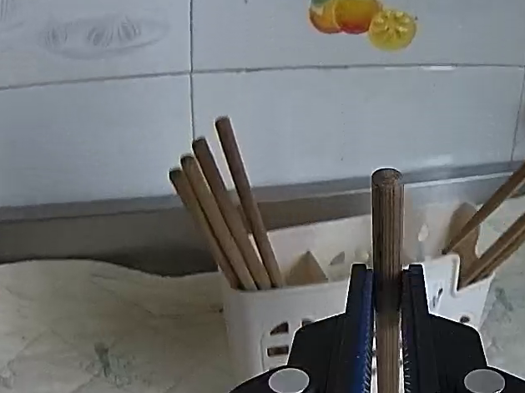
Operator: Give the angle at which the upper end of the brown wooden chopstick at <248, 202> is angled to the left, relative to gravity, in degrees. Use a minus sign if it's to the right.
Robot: 15
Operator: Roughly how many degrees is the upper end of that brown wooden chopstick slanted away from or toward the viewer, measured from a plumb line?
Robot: 2° toward
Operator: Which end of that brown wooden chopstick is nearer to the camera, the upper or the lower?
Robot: upper
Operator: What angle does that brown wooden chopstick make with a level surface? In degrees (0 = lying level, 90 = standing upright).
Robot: 75°
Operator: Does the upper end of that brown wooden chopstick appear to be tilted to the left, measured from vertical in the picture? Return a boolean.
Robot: true
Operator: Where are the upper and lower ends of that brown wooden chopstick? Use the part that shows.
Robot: <220, 117> and <279, 287>
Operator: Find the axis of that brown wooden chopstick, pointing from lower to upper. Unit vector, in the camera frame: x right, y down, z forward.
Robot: [-0.27, -0.83, -0.49]
